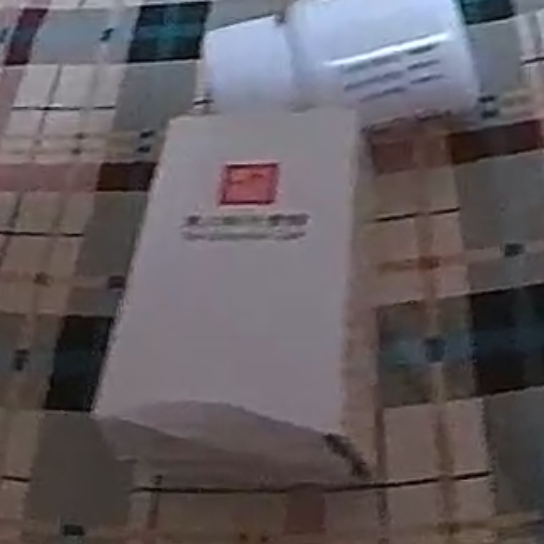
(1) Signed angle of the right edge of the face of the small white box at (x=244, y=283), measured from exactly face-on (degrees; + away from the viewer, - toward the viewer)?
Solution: -13
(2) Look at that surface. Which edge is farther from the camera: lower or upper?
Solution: Upper
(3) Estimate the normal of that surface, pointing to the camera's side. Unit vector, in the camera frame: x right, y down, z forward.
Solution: [-0.18, -0.56, -0.81]
